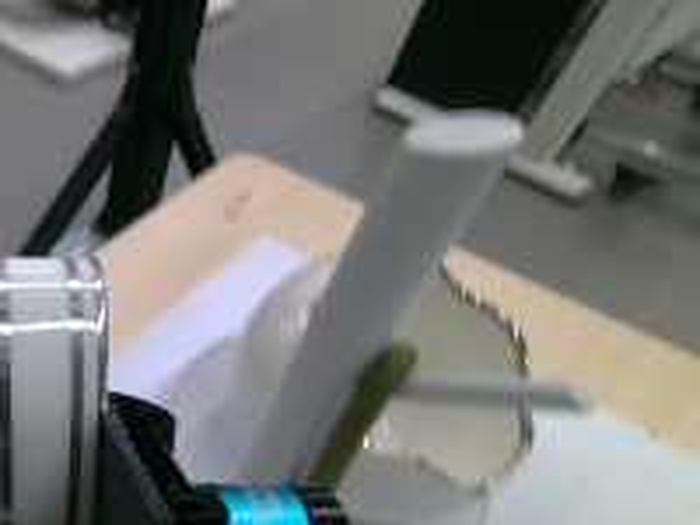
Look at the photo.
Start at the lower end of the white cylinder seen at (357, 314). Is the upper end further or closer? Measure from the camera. Closer.
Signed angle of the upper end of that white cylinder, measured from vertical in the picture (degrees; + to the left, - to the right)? -30
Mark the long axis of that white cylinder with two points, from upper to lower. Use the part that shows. (478, 106) and (255, 490)
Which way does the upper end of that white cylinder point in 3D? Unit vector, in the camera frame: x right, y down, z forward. (0.34, -0.76, -0.56)
